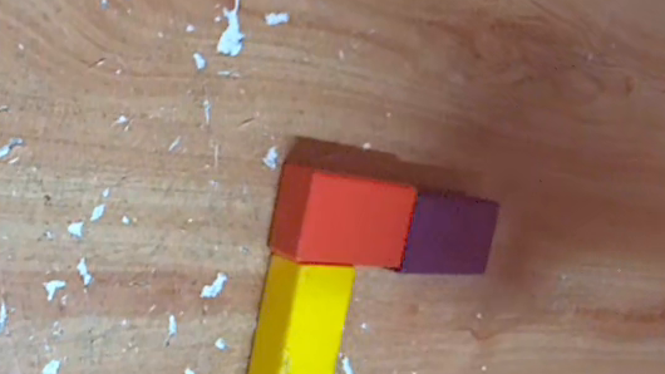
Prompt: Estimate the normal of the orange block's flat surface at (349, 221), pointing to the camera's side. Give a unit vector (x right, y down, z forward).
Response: [0.77, 0.18, -0.61]

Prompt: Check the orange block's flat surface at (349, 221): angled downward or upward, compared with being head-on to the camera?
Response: Down

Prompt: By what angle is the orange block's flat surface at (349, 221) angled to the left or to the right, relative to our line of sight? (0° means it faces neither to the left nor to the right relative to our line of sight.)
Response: Right by 53°

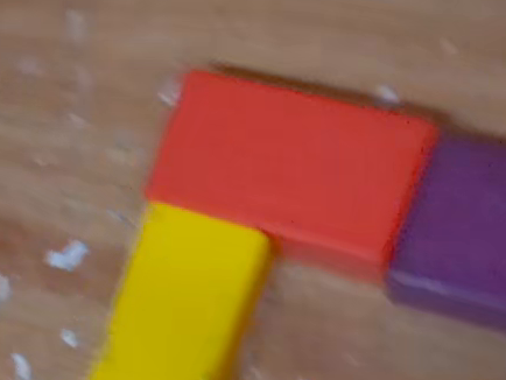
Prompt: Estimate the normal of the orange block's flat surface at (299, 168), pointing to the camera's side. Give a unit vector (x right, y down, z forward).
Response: [-0.18, -0.43, -0.89]

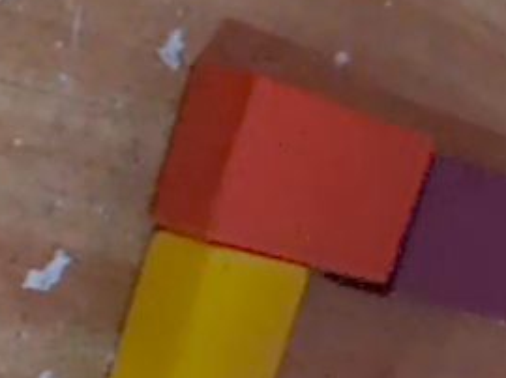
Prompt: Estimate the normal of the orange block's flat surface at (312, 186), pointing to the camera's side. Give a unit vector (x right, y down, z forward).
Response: [0.79, 0.21, -0.57]

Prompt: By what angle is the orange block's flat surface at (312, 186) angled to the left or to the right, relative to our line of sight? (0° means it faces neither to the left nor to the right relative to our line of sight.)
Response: Right by 56°

